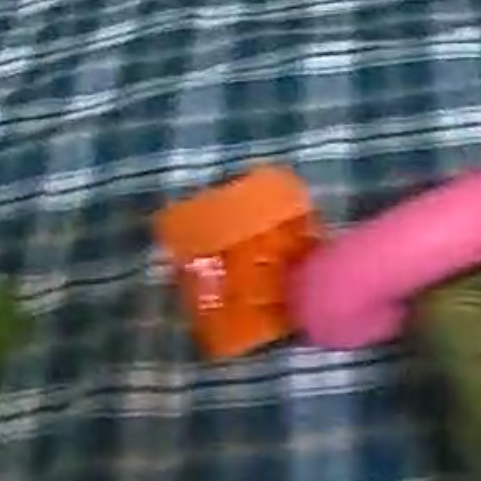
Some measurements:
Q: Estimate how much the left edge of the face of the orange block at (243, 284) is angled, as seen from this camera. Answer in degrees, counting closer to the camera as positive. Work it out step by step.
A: Normal (right, down, forward): x=0.27, y=0.53, z=-0.80
Result: 19
